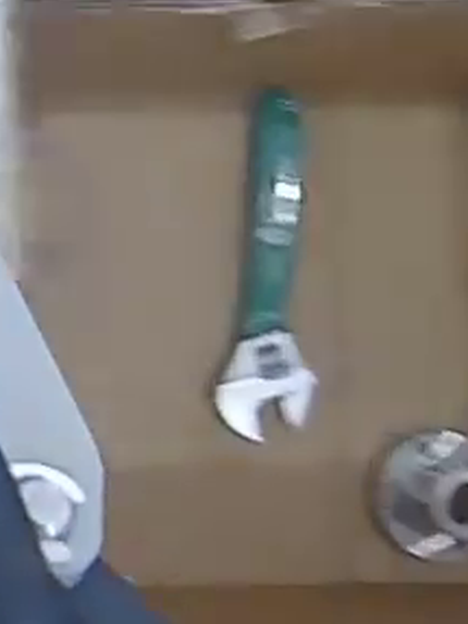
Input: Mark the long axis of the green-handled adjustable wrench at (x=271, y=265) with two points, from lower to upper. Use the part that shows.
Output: (x=261, y=443) and (x=279, y=90)
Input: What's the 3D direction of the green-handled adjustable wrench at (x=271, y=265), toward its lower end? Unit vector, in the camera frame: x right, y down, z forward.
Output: [-0.07, 1.00, 0.03]
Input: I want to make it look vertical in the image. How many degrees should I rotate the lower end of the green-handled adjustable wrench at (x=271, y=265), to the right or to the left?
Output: Turn it 3 degrees to the right.
